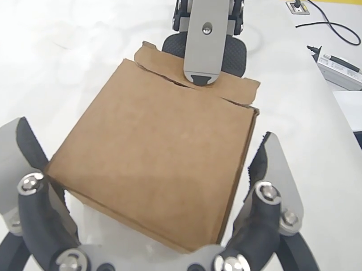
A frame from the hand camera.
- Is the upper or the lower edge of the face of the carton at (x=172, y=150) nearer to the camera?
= lower
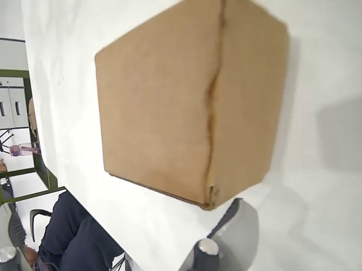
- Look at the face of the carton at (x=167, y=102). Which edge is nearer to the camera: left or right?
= right
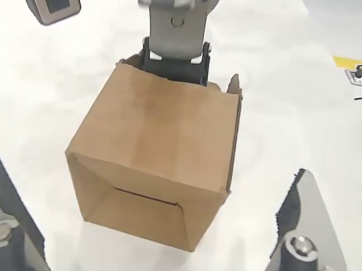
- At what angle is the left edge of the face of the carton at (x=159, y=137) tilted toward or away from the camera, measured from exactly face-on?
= toward by 7 deg
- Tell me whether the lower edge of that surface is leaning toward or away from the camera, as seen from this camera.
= toward
